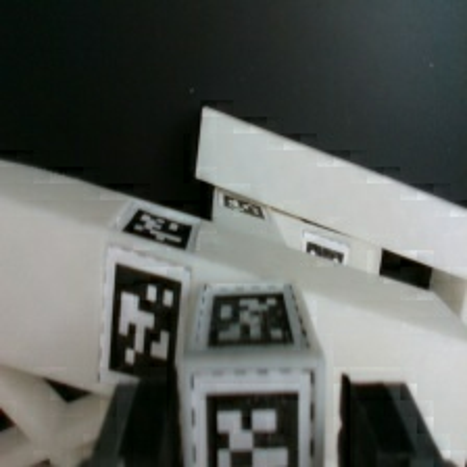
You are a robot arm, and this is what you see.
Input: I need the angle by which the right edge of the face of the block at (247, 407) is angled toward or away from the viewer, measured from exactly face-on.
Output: 2° away
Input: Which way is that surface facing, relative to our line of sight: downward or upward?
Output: down
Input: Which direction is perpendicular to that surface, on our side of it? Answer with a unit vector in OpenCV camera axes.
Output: (-0.01, 0.24, -0.97)
